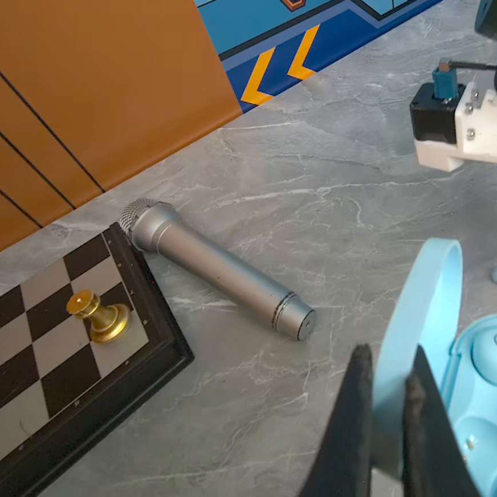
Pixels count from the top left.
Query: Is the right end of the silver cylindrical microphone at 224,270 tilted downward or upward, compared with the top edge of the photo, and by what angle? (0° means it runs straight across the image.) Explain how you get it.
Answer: Ends: right 314,327; left 125,207
Result: downward by 32°
